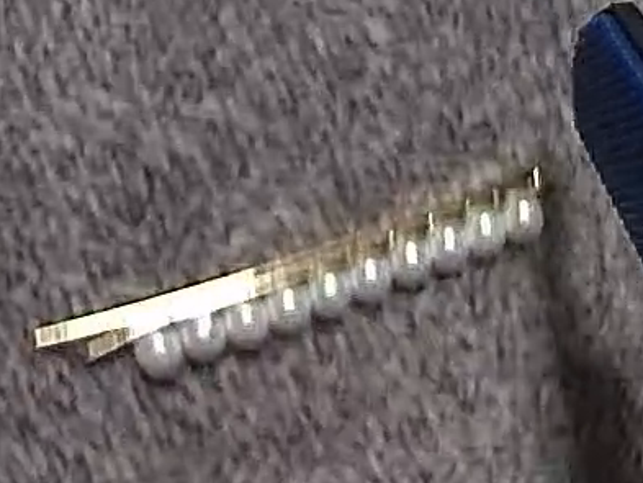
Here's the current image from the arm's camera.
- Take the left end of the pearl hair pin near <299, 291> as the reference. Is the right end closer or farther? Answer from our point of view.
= Farther.
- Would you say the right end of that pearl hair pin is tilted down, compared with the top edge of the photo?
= No.
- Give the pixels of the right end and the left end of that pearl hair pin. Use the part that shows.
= <550, 193> and <40, 365>
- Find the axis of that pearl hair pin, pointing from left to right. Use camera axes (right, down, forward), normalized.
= [0.92, -0.32, 0.21]
